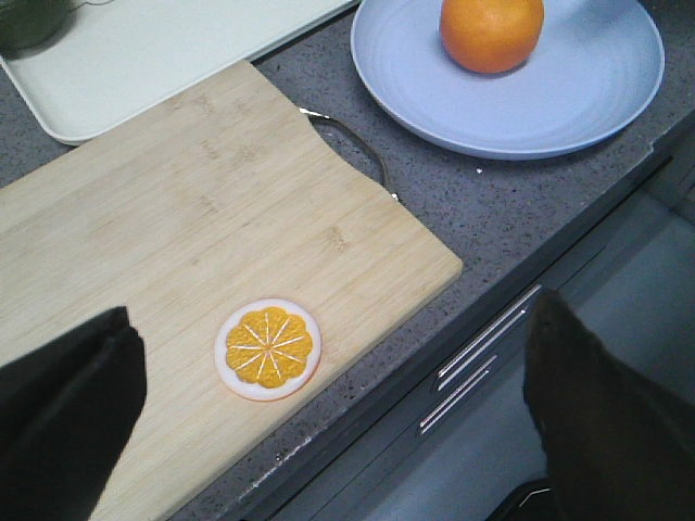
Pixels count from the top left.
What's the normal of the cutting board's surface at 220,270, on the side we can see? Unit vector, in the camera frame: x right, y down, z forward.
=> [-0.03, -0.48, -0.87]
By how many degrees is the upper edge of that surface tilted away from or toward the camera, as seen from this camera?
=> Away by 29 degrees
